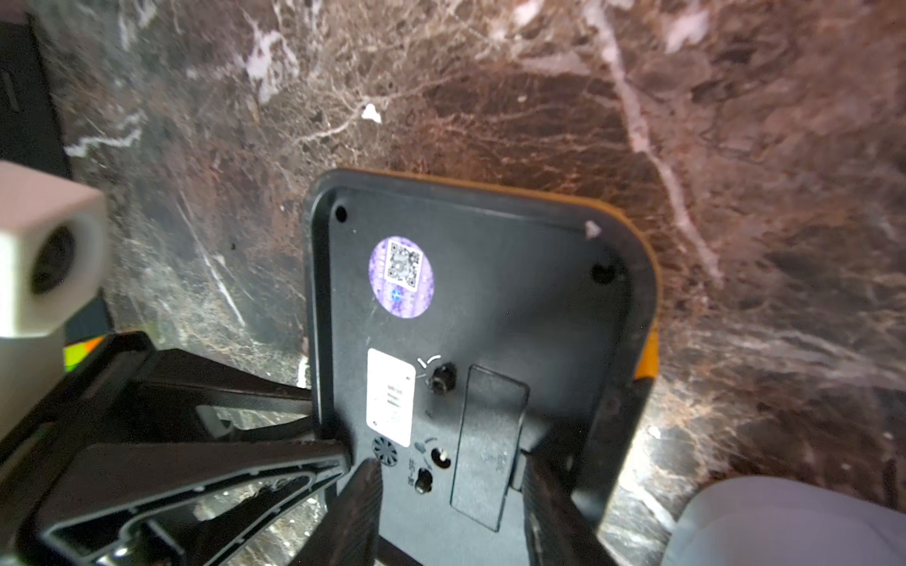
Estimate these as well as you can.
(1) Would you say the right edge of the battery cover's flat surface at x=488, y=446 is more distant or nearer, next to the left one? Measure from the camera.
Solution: Nearer
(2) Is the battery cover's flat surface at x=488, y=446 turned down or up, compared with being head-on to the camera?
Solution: Down
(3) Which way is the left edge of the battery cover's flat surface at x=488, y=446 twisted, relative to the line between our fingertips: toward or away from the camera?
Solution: Away from the camera
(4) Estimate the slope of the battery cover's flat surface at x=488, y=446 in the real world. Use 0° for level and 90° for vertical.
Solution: 1 degree
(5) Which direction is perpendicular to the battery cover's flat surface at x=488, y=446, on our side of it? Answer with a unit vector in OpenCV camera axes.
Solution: (-0.42, 0.25, -0.87)
